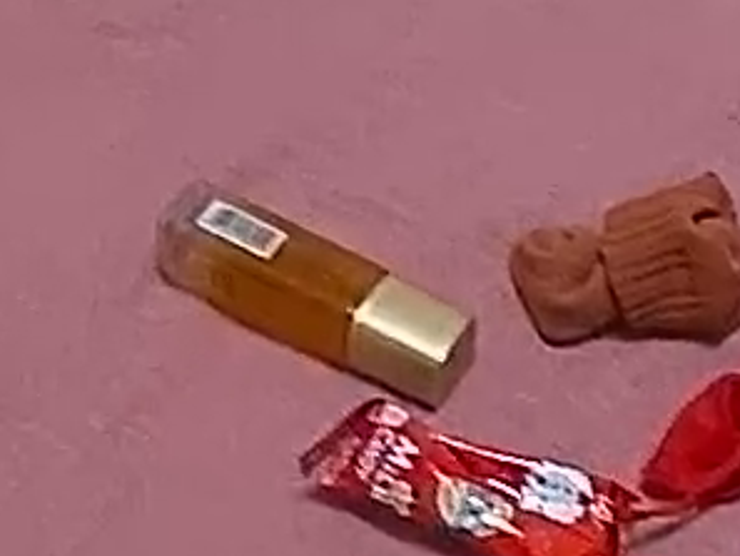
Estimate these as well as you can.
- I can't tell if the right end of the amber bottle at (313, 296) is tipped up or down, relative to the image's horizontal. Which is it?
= down
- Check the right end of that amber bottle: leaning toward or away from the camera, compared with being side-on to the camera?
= toward
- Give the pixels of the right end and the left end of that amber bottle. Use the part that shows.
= (463, 373) and (164, 220)
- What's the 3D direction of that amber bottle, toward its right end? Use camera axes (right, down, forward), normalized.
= x=0.84, y=0.42, z=-0.34
